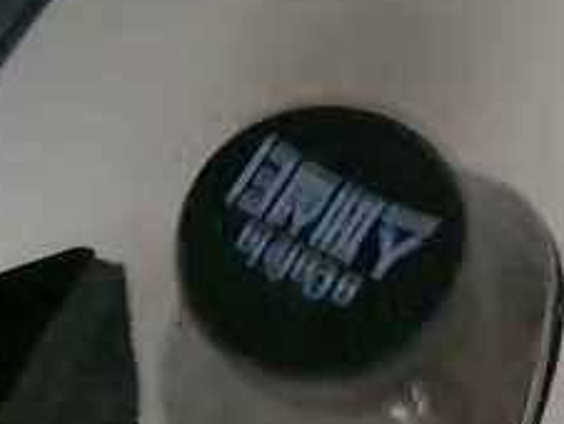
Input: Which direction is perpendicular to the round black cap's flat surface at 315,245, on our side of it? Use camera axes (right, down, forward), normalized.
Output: x=-0.15, y=-0.34, z=-0.93
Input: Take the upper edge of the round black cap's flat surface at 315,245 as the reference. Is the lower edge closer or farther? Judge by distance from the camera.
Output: closer
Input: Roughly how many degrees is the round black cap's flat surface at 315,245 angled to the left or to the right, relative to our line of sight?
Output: to the left by 7 deg
